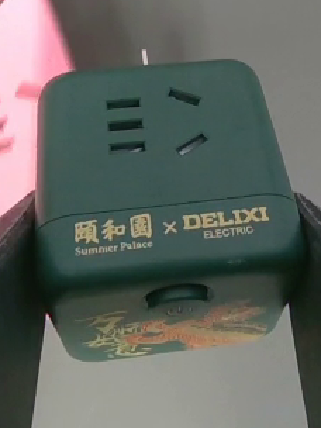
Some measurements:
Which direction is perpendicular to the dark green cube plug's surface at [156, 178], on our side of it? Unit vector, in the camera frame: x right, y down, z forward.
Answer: (0.00, -0.48, -0.88)
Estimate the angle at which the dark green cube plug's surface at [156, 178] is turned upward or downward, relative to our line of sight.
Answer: 32° upward
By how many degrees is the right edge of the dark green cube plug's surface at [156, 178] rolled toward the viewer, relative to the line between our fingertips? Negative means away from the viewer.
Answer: -2
